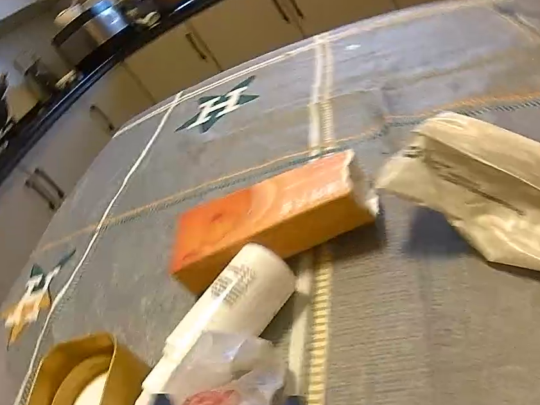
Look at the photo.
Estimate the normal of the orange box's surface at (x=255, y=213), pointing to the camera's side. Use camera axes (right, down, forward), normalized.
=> (-0.44, -0.70, -0.57)
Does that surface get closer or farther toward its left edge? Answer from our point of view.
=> farther
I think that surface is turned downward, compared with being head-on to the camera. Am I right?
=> no
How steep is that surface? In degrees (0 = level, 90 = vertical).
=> 2°
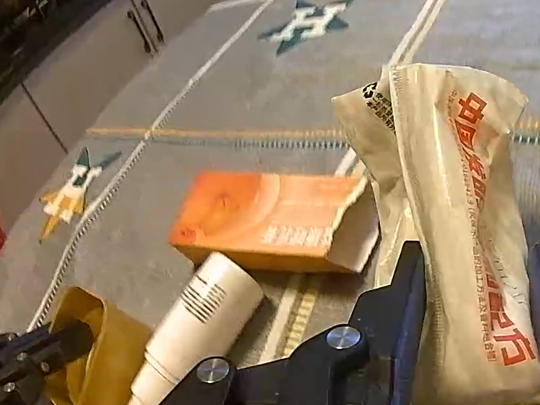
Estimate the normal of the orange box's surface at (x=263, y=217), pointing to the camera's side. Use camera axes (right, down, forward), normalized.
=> (-0.45, -0.62, -0.64)
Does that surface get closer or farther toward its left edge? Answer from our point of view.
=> farther
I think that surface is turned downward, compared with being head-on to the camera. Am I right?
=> no
